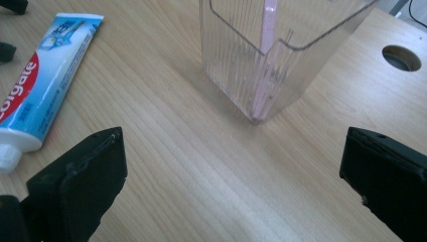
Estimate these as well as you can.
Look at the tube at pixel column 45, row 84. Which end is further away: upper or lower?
Upper.

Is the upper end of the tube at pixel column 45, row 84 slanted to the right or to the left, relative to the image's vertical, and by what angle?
Right by 26 deg.

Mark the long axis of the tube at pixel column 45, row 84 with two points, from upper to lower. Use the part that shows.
column 83, row 4 and column 2, row 172

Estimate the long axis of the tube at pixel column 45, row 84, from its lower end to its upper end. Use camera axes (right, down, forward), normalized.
x=-0.08, y=-0.83, z=0.55

